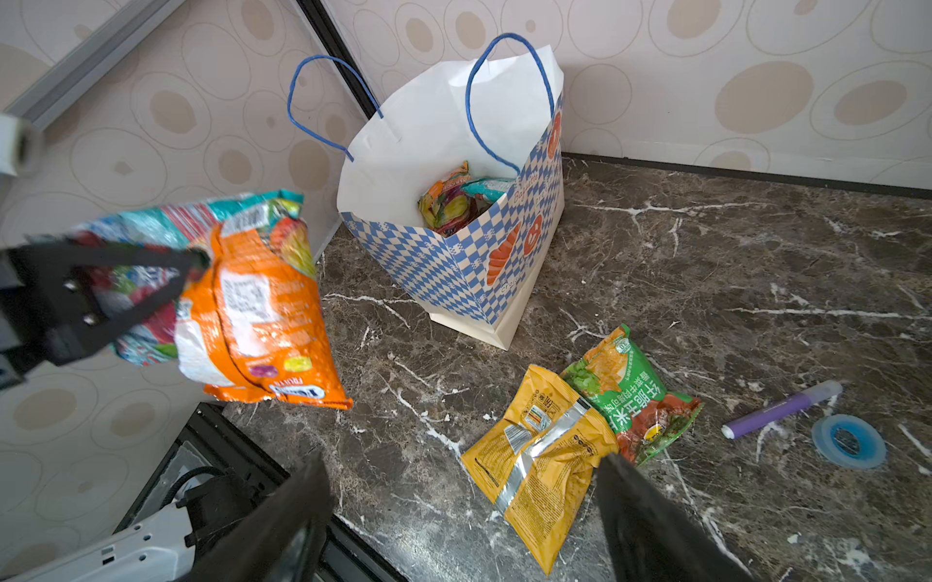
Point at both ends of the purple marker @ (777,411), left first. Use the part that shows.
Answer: (723,434) and (840,384)
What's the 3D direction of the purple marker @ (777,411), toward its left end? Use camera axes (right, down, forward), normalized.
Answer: (-0.89, 0.45, 0.12)
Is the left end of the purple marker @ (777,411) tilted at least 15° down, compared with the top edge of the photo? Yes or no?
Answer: yes
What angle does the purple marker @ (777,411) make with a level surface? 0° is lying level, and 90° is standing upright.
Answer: 2°
